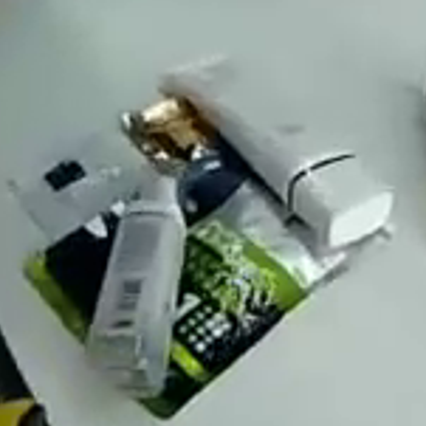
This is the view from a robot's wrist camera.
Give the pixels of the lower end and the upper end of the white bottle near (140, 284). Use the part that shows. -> (120, 393) and (165, 175)
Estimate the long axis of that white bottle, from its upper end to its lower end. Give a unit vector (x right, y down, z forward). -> (-0.10, 0.69, -0.71)
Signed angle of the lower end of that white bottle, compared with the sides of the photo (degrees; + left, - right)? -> 12
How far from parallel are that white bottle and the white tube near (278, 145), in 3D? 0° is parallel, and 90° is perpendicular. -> 33°
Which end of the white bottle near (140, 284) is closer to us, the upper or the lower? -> The lower end
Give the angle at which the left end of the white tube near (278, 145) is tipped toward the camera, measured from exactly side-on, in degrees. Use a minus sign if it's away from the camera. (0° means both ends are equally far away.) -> -47
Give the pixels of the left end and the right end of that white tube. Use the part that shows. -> (183, 56) and (375, 234)
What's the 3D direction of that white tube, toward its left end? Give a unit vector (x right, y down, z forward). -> (-0.46, -0.56, 0.69)
